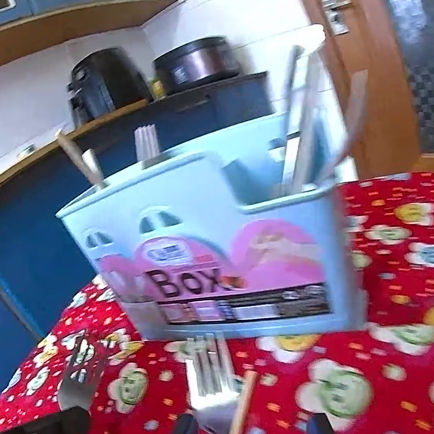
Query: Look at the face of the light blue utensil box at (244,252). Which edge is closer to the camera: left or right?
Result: right
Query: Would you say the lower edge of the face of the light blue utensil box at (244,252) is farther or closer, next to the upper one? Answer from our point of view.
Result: farther
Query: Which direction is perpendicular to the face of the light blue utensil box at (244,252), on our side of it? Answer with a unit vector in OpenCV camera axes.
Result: (-0.29, 0.45, -0.85)
